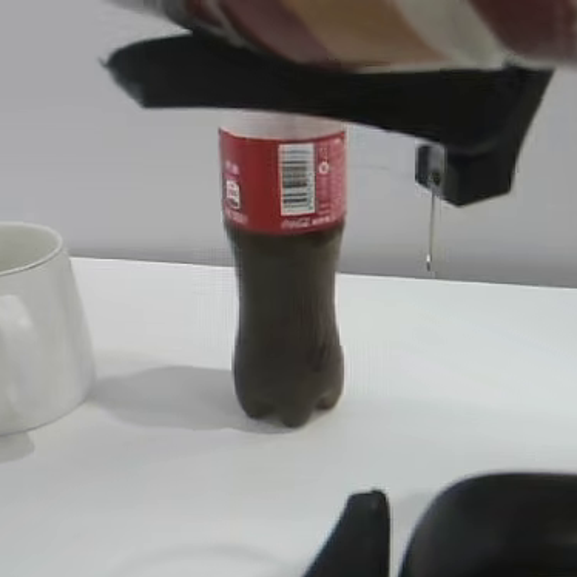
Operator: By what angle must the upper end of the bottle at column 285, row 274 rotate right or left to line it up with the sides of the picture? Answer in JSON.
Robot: {"turn": "none", "degrees": 0}
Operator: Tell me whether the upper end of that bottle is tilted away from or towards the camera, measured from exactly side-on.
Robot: towards
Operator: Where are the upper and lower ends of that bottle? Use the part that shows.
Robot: column 284, row 114 and column 285, row 426
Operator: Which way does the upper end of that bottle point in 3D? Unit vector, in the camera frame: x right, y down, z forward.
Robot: x=0.00, y=-0.91, z=-0.41
